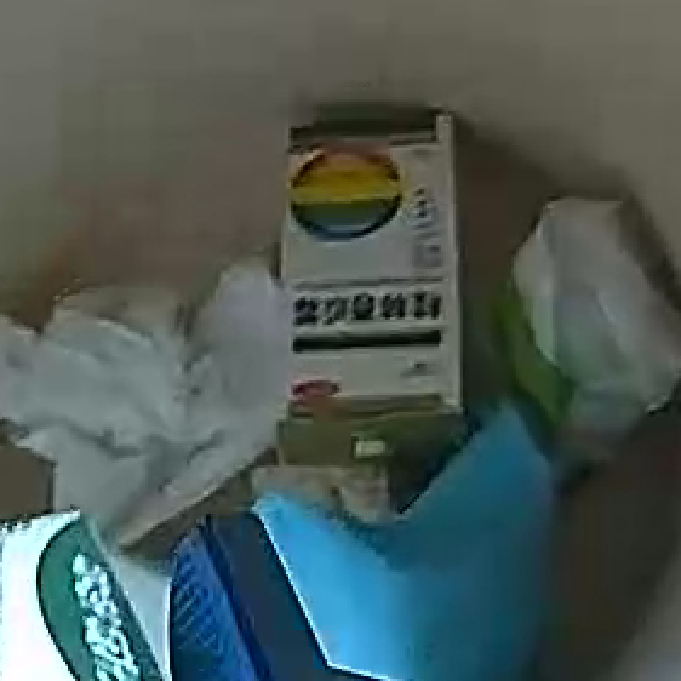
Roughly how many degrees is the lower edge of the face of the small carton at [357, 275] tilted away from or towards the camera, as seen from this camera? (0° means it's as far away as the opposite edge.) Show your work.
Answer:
Normal (right, down, forward): x=-0.13, y=-0.36, z=-0.92
Result: Towards by 24°.
